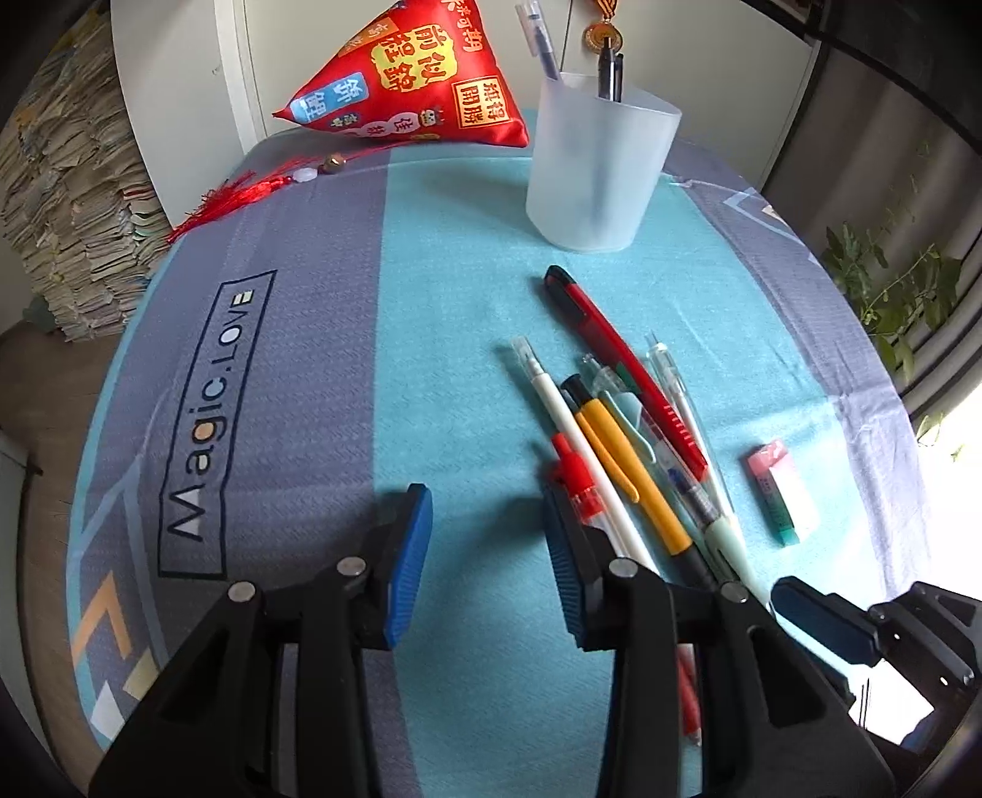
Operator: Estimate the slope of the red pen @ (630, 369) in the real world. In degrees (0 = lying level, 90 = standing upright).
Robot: 4 deg.
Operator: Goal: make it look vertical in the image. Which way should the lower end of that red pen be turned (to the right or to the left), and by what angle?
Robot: Turn it 38 deg left.
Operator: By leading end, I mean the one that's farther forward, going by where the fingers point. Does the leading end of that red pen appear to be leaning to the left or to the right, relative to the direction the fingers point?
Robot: Left.
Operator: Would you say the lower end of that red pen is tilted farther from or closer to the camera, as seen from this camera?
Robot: Closer.
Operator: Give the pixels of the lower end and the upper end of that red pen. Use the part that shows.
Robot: (707, 475) and (544, 270)
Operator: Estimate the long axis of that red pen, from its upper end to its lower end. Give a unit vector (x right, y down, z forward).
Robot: x=0.43, y=0.76, z=-0.49
